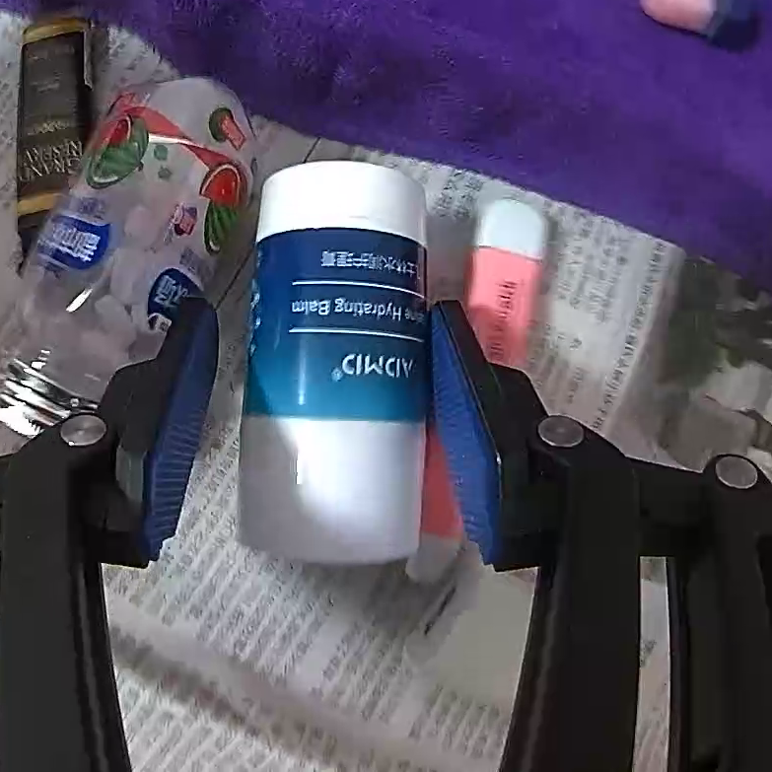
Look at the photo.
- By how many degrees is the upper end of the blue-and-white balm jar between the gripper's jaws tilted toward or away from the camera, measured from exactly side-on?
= 5 degrees away
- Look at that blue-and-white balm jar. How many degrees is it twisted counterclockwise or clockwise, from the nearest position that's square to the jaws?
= 4 degrees clockwise
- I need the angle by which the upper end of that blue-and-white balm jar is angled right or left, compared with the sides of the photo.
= 3 degrees right
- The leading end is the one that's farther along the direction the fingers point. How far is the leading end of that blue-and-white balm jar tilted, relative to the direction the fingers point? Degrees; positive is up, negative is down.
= 52
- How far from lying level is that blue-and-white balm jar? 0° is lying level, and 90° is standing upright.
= 1 degree
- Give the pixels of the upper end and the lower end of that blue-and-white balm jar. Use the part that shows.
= [346, 161] and [325, 563]
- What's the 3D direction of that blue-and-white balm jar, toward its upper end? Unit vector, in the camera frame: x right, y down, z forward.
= [0.03, -1.00, 0.04]
